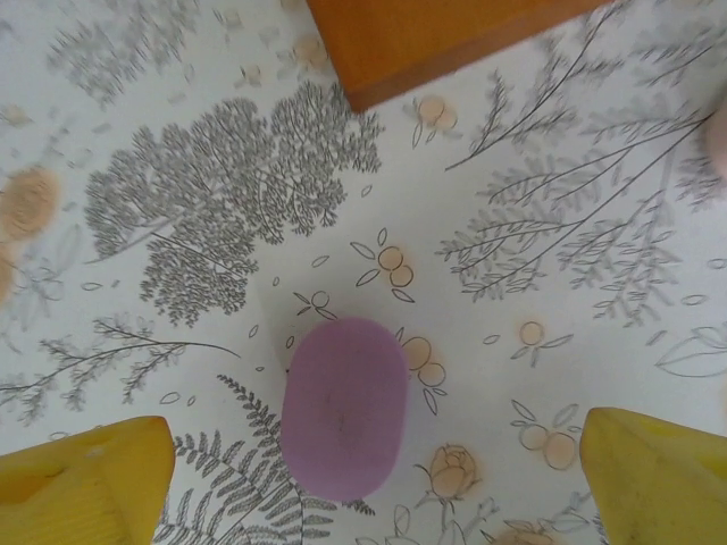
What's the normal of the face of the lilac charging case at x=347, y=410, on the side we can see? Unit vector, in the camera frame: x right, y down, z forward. x=-0.11, y=-0.09, z=-0.99
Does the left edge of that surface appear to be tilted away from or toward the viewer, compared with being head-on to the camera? away from the viewer
